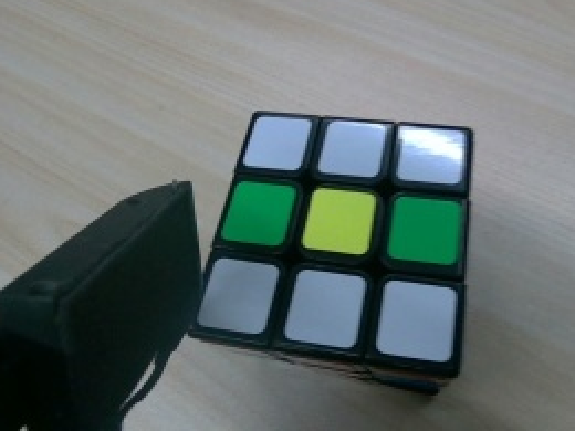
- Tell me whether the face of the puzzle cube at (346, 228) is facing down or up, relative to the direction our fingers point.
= up
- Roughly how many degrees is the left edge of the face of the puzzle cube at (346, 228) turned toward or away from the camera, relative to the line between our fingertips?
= 5° away from the camera
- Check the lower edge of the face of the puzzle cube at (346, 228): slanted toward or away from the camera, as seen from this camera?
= toward the camera
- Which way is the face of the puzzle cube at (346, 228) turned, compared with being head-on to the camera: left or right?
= left
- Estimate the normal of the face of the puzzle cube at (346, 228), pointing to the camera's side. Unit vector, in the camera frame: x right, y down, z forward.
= [-0.26, -0.31, -0.91]
